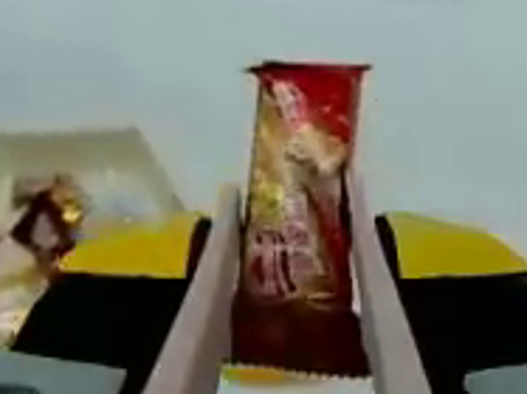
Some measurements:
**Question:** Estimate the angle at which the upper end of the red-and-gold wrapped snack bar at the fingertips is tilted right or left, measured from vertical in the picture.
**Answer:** 2° right

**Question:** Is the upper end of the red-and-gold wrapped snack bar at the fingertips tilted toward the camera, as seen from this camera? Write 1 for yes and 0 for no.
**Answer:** 0

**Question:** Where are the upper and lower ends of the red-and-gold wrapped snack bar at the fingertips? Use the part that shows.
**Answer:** (305,64) and (293,375)

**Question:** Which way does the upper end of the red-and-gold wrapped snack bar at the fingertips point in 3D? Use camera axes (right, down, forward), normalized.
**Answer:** x=0.07, y=-0.80, z=0.60

